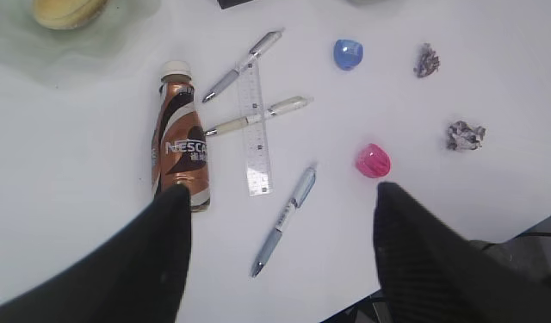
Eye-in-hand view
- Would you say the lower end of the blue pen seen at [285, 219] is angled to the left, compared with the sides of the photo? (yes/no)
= yes
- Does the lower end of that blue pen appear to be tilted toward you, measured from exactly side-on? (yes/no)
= yes
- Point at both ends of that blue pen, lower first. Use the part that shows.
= [252, 276] and [316, 166]
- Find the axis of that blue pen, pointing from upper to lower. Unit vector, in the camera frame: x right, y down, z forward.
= (-0.52, 0.80, -0.30)
